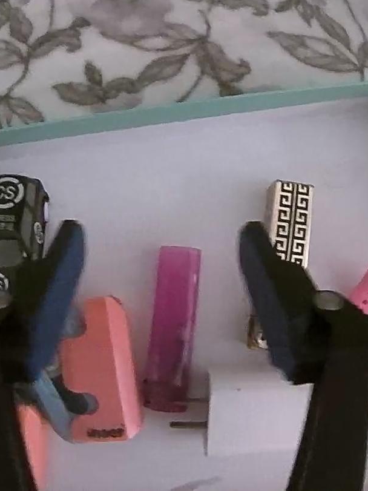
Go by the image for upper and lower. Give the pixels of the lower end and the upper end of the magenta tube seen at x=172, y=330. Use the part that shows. x=160, y=411 and x=183, y=246
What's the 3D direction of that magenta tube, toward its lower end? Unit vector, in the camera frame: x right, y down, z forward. [-0.12, 0.98, -0.14]
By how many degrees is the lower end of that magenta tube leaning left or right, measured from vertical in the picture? left by 8 degrees
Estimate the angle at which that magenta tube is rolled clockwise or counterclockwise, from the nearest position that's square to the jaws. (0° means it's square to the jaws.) clockwise by 10 degrees
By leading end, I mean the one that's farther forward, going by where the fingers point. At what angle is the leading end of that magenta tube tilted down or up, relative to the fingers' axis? up by 50 degrees
